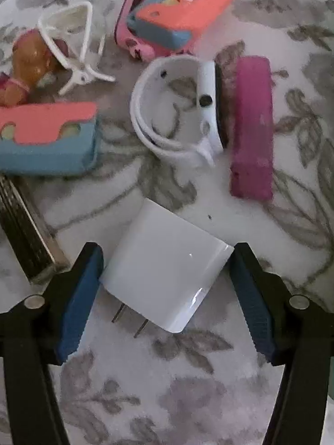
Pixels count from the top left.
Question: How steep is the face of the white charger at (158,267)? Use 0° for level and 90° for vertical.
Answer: 6°.

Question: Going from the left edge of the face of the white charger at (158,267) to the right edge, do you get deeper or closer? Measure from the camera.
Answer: Closer.

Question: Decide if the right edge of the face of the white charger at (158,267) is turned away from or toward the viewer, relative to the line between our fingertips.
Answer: Toward.

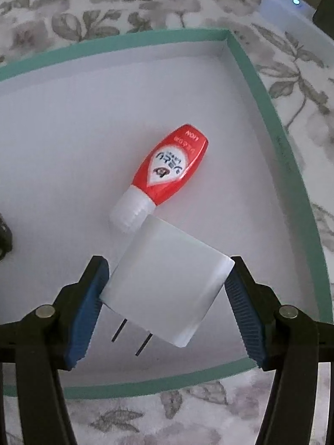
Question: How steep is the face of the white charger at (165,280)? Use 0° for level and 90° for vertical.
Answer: 9°.

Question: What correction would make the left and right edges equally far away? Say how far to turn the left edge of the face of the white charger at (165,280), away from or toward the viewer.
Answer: Turn it 7° toward the viewer.

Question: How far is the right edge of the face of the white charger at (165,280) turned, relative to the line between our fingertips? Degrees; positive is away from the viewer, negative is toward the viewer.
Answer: -7

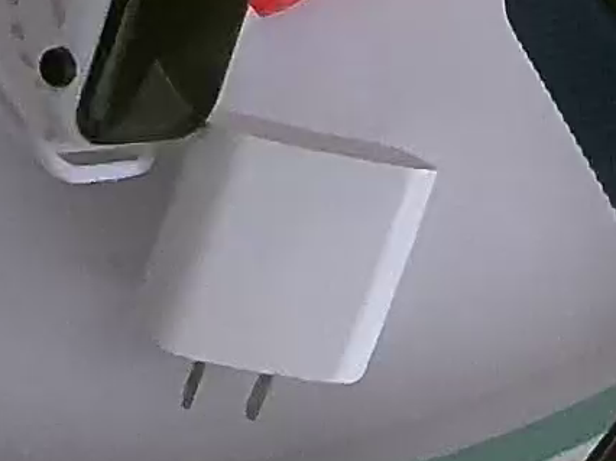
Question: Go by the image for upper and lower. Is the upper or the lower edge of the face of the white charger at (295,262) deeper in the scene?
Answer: Lower.

